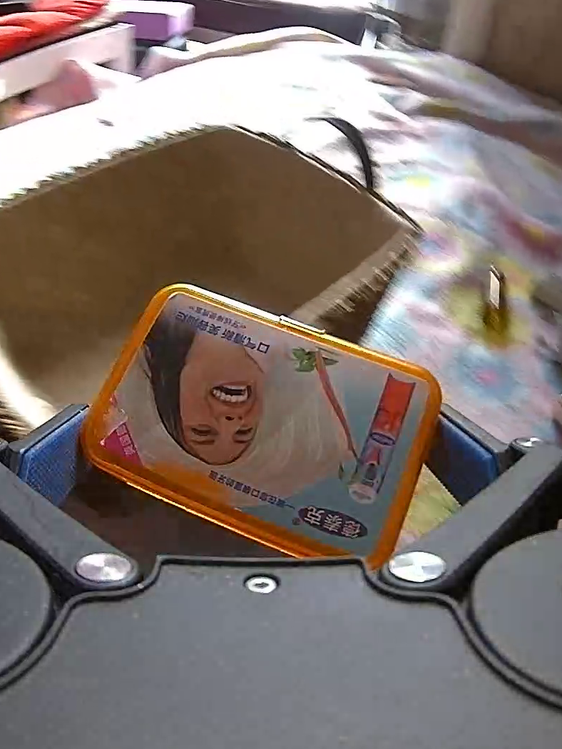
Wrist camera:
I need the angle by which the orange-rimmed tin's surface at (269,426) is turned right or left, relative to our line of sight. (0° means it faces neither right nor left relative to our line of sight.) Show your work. Normal (right, down, forward): (-0.04, -0.31, -0.95)
Result: 3 degrees left
